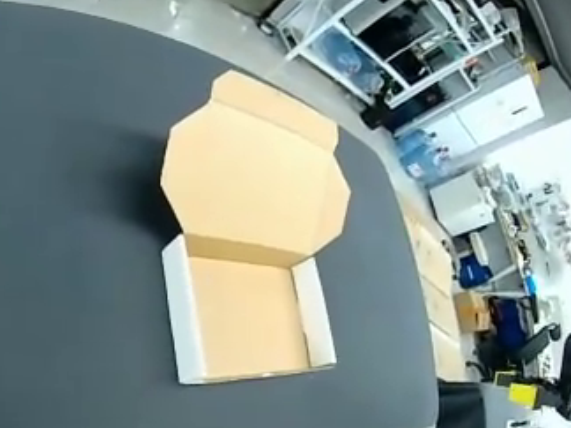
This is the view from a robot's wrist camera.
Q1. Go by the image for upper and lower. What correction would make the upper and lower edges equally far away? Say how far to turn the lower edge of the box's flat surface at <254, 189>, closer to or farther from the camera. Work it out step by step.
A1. Normal (right, down, forward): x=0.69, y=0.16, z=-0.71
Result: Turn it 7° closer to the camera

